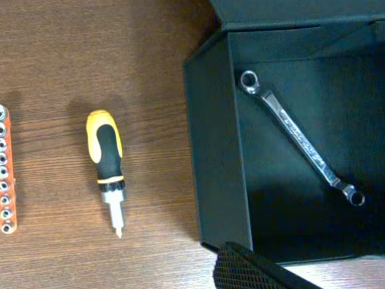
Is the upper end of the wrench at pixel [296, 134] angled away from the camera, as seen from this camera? No.
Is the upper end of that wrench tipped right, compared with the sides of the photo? No.
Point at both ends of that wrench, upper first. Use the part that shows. [244, 71] and [355, 207]
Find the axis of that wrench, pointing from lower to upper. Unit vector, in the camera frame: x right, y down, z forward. (-0.59, -0.79, -0.18)
